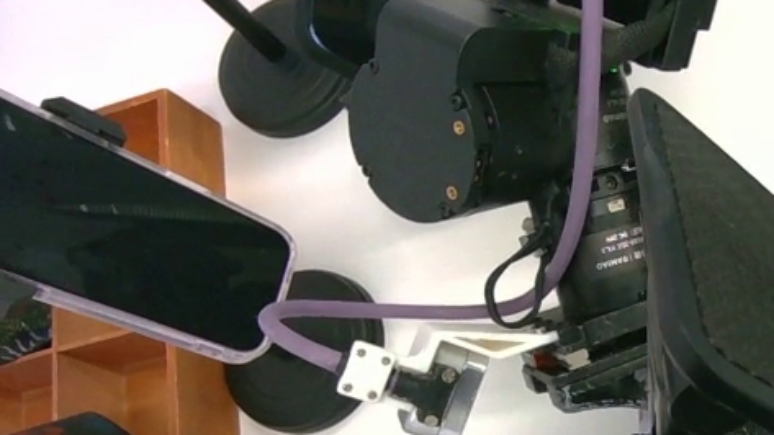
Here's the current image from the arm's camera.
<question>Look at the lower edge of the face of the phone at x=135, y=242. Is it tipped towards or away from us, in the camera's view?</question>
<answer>Towards us.</answer>
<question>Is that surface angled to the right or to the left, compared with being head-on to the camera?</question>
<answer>To the right.</answer>
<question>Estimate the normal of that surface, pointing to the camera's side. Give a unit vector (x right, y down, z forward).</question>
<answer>(0.56, -0.36, -0.75)</answer>
